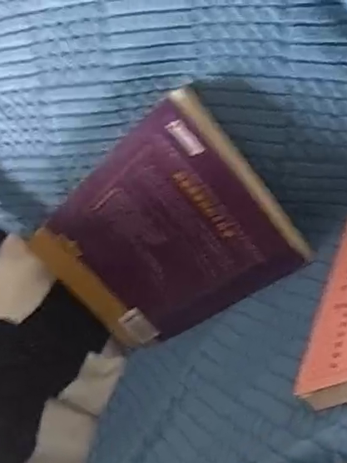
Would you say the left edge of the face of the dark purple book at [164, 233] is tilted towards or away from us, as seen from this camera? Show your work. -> Normal (right, down, forward): [-0.52, 0.47, -0.71]
Result: away
